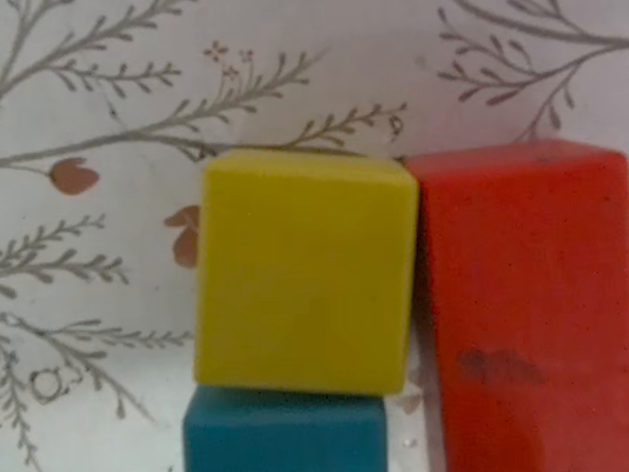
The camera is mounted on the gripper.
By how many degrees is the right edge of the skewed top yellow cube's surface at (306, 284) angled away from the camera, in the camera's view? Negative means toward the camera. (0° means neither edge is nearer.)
-3
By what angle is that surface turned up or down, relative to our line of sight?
Down by 15°
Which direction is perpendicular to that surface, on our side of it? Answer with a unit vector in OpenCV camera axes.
[-0.04, 0.20, -0.98]
